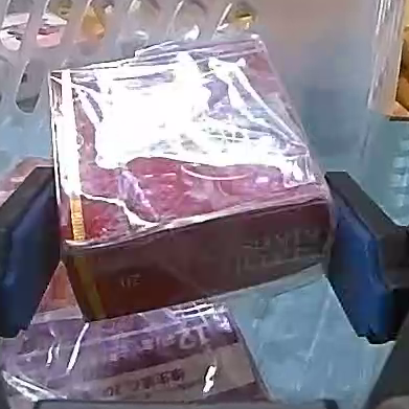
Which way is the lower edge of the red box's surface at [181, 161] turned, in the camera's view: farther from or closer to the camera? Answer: Closer
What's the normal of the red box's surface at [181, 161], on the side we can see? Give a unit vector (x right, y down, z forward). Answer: (-0.08, -0.75, -0.66)
